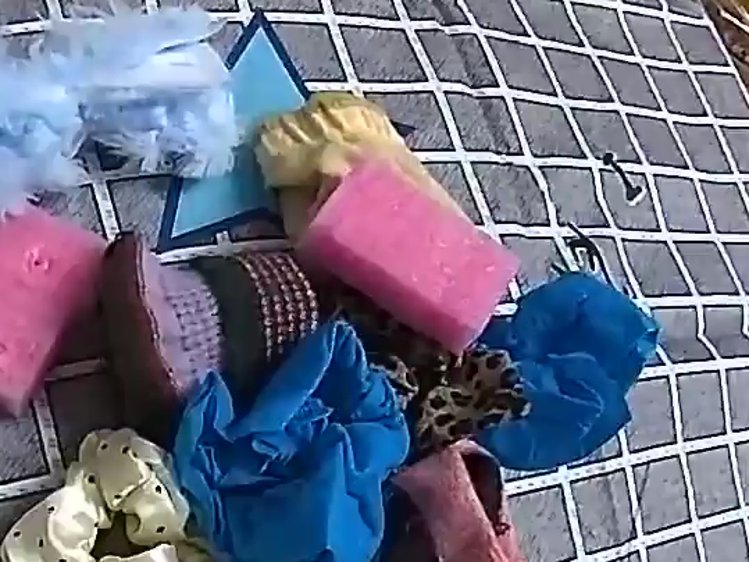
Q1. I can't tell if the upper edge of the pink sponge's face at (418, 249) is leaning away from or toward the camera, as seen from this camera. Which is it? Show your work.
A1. Normal (right, down, forward): [0.35, -0.40, -0.85]
Result: Away

